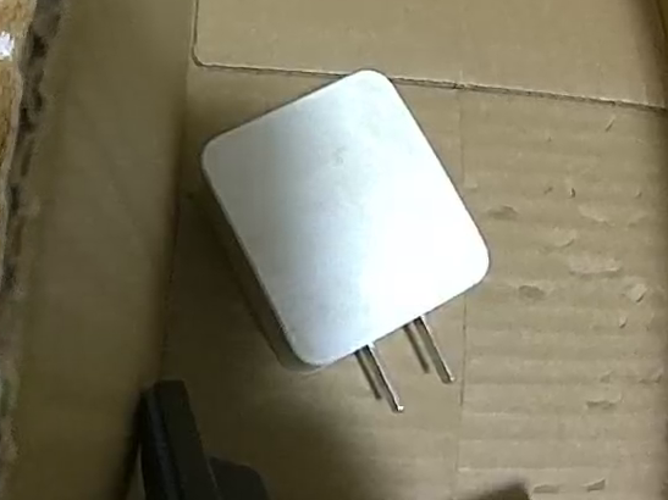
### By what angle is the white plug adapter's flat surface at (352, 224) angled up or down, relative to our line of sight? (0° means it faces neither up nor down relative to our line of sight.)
up by 15 degrees

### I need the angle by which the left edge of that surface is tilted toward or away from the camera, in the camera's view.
toward by 11 degrees

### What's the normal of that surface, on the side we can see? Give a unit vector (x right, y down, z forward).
[0.17, -0.23, -0.96]

